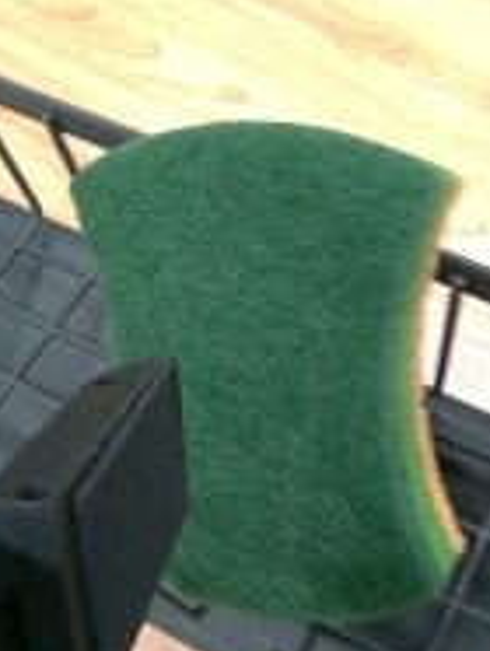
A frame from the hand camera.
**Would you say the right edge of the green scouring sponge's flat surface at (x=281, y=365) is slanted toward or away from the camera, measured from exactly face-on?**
toward the camera

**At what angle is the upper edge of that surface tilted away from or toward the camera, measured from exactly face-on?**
11° toward the camera

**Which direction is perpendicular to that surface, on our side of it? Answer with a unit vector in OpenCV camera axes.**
[-0.40, 0.13, -0.91]

